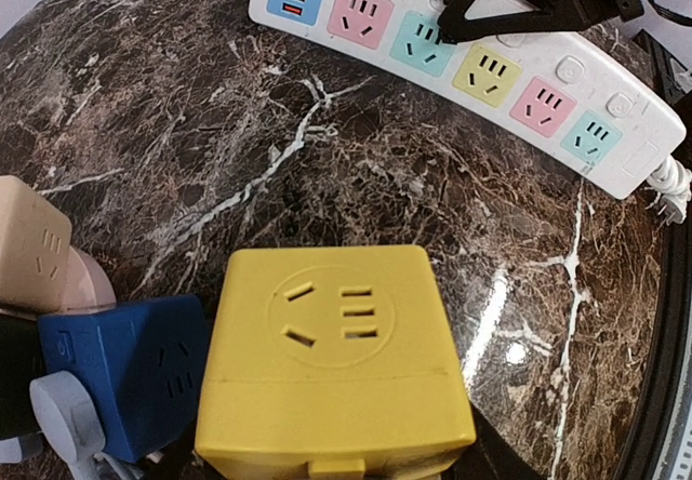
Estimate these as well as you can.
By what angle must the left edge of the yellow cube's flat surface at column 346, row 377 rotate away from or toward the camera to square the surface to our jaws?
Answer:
Turn it 2° away from the camera.
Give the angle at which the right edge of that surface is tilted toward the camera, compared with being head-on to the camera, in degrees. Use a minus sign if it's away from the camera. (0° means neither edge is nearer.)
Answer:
-2
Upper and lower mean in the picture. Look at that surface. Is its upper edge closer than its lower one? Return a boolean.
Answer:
False
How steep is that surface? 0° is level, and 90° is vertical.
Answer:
32°.
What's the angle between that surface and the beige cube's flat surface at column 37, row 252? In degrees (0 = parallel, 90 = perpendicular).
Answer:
88°.
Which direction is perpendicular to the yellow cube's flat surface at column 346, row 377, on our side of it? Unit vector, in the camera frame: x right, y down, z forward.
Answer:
x=0.03, y=-0.76, z=-0.65
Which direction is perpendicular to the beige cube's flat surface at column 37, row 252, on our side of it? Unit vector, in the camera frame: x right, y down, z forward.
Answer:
x=0.99, y=-0.03, z=0.13
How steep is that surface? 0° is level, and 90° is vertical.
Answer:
88°.
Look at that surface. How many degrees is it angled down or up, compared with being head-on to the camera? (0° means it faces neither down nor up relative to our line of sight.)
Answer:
0°.
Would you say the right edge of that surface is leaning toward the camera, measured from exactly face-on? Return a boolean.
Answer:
False
